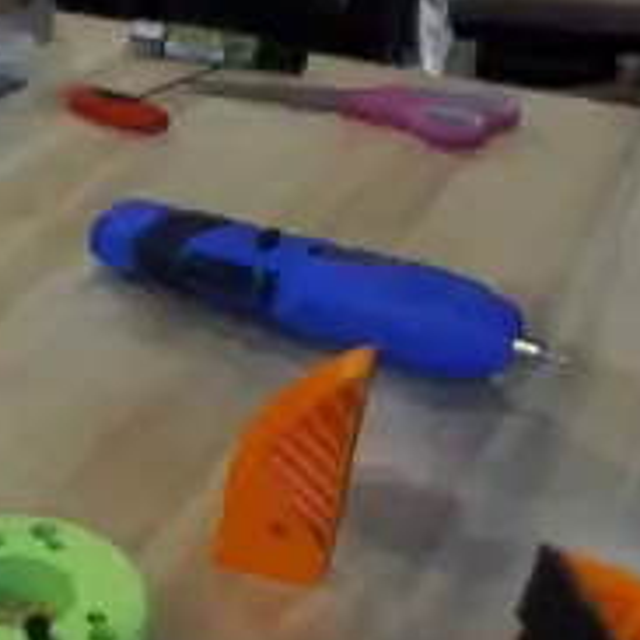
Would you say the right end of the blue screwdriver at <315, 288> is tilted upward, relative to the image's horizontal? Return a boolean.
false
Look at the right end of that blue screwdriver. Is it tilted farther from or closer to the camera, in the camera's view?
closer
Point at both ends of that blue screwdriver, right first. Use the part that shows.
<554, 358> and <93, 224>
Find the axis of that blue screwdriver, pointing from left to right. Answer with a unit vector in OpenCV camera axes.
[0.89, 0.30, -0.35]
